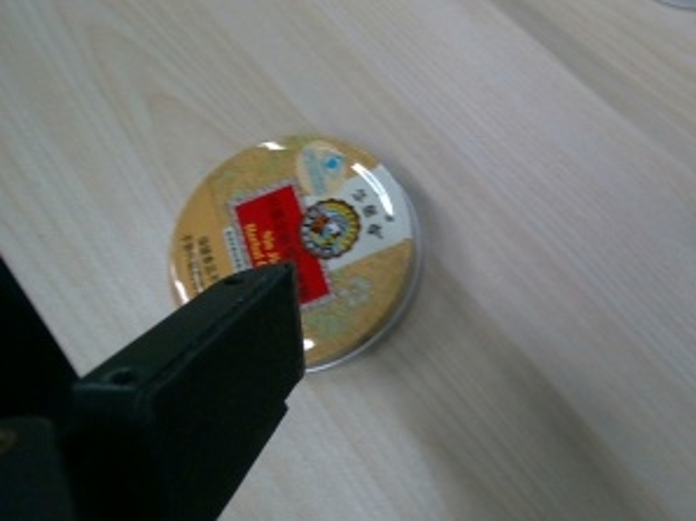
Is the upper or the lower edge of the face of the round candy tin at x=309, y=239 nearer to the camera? lower
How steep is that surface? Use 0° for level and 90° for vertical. 0 deg
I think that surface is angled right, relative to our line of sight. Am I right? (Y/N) N
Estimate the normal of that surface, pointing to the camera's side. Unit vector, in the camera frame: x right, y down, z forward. x=-0.27, y=-0.26, z=-0.93
